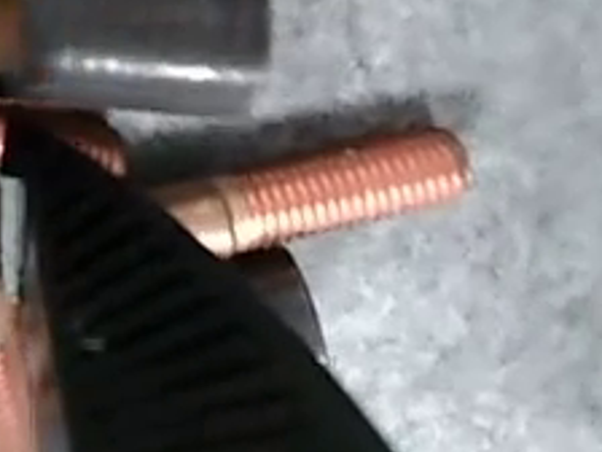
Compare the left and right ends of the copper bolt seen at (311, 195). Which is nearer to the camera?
Left.

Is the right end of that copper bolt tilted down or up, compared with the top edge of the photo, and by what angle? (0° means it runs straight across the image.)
14° up.

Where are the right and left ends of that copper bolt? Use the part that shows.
(467, 155) and (164, 232)

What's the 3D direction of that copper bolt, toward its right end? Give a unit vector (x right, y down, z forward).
x=0.90, y=-0.27, z=0.34

